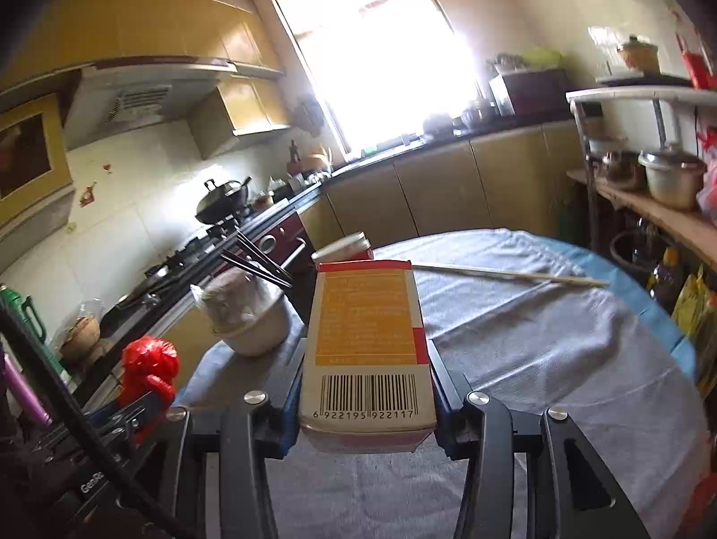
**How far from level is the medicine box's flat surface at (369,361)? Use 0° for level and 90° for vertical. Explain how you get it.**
Normal (right, down, forward): [-0.06, -0.73, -0.68]
Up: [-0.38, -0.84, -0.40]
Result: 25°.

